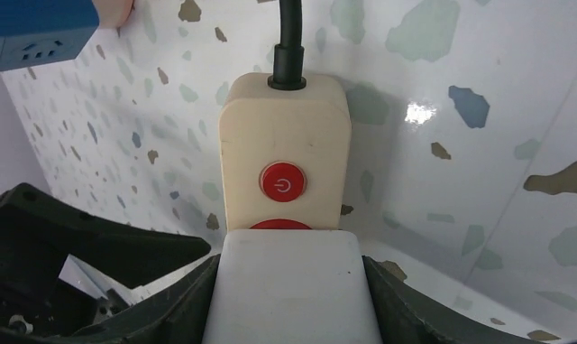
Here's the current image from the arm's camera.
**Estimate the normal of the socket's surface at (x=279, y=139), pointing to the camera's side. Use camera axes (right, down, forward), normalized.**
x=-0.04, y=0.47, z=-0.88

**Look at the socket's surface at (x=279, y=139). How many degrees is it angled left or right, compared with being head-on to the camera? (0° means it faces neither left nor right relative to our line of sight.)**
4° left.

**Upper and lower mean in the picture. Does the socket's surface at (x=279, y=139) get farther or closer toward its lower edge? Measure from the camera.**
Farther.

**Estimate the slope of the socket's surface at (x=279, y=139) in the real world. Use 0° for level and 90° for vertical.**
39°.

